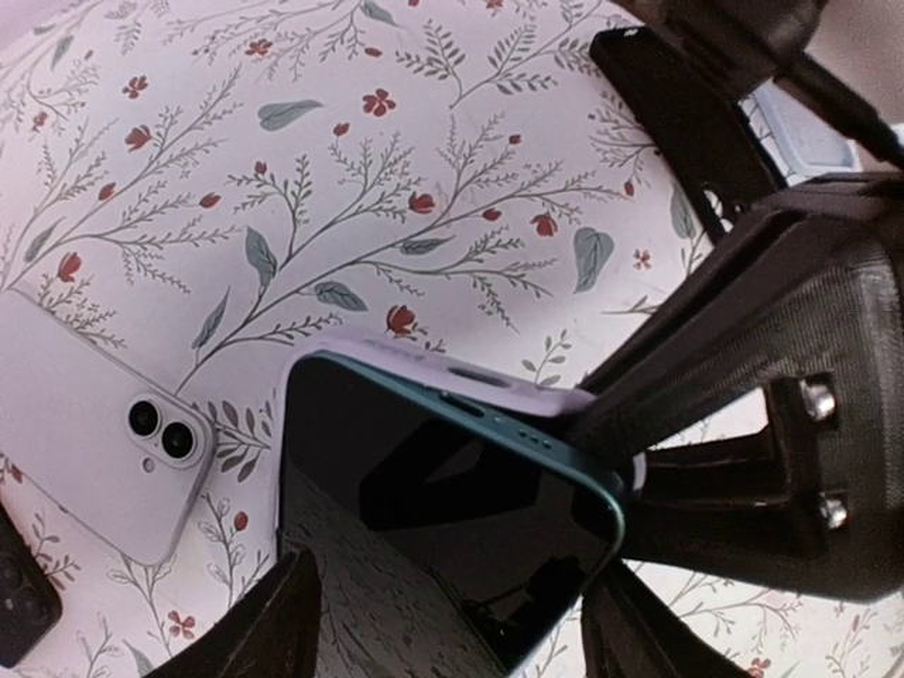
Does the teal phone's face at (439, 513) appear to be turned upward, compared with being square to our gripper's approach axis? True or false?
True.
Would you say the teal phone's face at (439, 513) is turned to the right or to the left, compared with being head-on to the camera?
Left.
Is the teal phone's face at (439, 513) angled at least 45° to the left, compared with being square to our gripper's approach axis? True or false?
False.
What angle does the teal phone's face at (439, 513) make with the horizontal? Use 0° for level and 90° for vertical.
41°.
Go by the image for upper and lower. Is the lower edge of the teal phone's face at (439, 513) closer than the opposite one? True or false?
False.
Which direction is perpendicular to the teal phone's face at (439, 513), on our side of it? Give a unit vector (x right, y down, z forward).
[-0.38, 0.29, -0.88]
